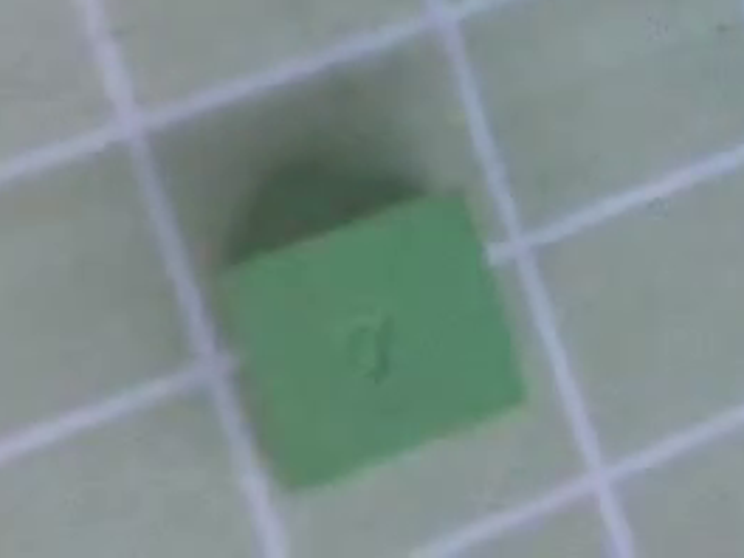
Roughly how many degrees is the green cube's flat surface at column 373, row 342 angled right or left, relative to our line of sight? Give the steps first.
Normal (right, down, forward): (0.00, 0.04, -1.00)
Result: 0°.
